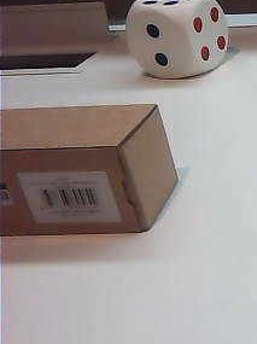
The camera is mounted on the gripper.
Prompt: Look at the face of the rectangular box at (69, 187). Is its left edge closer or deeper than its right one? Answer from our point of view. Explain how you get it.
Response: Normal (right, down, forward): x=-0.40, y=0.50, z=-0.77
Result: Deeper.

